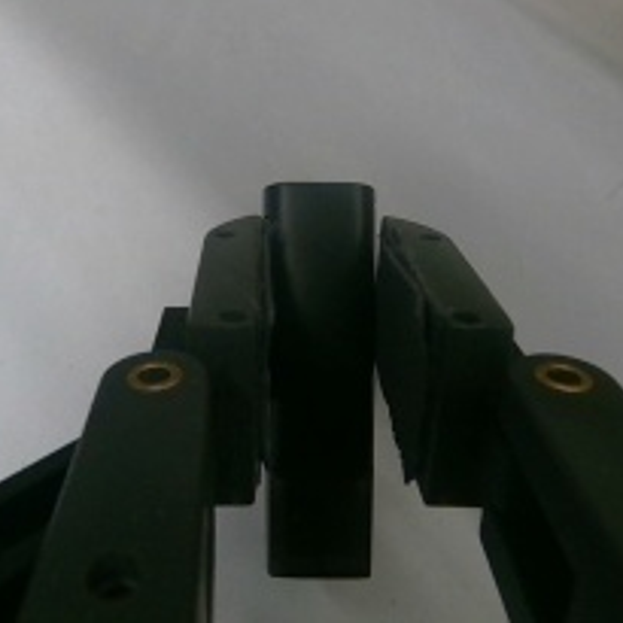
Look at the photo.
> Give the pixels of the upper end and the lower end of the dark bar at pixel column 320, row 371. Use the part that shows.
column 317, row 184 and column 323, row 577
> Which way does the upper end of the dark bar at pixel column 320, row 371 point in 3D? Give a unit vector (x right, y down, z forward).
[-0.01, -1.00, -0.03]
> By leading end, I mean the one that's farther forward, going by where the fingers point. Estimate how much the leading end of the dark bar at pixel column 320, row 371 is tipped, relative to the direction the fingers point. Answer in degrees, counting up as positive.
69
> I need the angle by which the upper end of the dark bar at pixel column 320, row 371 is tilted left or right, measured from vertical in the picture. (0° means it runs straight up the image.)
left by 1 degree
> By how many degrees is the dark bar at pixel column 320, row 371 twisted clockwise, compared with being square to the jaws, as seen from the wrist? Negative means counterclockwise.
-1
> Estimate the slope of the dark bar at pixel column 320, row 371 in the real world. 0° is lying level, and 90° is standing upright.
24 degrees
